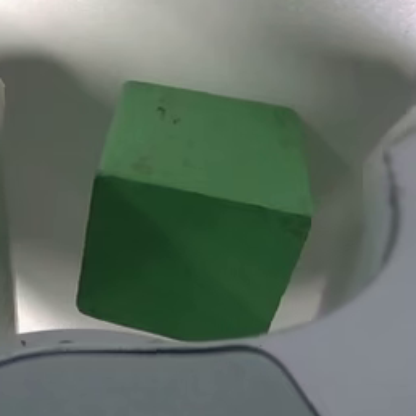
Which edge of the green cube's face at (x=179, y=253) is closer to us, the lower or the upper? Upper.
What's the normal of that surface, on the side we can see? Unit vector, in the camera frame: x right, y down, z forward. x=-0.01, y=0.55, z=-0.83
